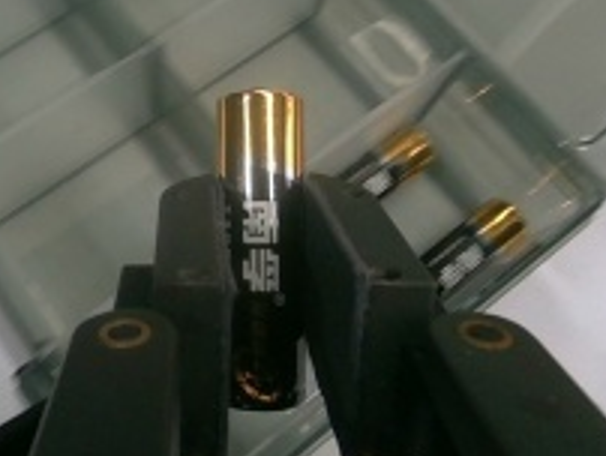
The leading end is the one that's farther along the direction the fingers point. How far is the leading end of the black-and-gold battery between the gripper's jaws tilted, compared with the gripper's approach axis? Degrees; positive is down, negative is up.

-68

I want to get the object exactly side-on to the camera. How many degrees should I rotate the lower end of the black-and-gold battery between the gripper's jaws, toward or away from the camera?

0°

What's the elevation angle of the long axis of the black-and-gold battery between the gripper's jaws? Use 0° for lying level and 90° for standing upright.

13°

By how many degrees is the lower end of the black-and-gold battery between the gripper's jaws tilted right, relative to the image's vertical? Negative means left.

1

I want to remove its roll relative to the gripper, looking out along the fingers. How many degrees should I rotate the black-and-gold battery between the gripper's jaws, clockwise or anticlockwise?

turn it 1° clockwise

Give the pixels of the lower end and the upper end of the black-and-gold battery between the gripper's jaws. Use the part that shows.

x=267, y=409 and x=258, y=91

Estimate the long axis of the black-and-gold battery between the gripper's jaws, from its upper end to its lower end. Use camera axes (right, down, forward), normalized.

[0.03, 1.00, -0.03]

